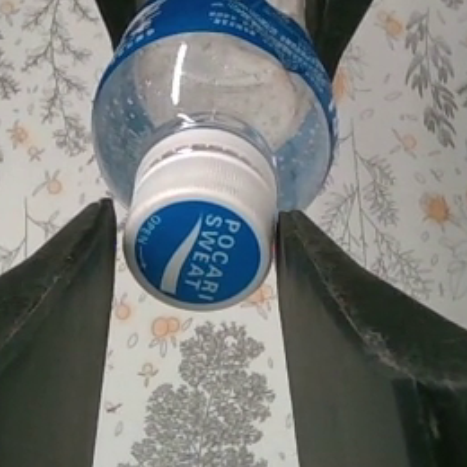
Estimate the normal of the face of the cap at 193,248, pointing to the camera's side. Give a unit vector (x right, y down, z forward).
x=0.01, y=0.51, z=-0.86

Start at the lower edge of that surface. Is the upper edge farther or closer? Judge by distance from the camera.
closer

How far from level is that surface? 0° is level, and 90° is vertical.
46°

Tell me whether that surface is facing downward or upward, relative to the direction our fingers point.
up

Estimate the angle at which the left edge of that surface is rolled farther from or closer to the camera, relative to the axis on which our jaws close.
farther by 2°

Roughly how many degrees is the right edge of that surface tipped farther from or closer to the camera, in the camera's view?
closer by 3°

